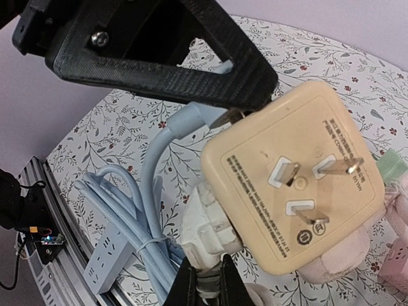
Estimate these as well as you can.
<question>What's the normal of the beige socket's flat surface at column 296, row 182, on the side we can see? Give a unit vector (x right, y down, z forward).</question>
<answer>[-0.18, -0.03, -0.98]</answer>
